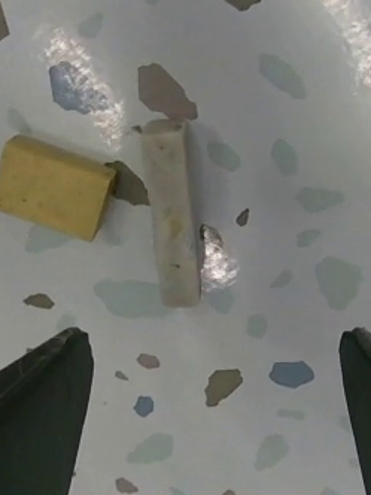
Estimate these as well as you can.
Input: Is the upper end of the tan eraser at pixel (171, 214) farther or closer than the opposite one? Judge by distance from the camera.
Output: Closer
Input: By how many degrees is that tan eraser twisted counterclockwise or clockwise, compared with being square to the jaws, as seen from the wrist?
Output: CCW by 4 degrees
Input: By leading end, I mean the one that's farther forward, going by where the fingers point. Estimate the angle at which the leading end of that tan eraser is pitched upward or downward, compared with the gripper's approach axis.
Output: Up by 66 degrees
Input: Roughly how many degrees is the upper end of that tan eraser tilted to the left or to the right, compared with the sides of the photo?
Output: Left by 6 degrees
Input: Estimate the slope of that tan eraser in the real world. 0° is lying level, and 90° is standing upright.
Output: 0 degrees
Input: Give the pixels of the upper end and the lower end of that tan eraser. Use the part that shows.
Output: (162, 119) and (181, 307)
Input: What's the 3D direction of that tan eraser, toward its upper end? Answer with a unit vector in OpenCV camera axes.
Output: [-0.08, -0.91, -0.40]
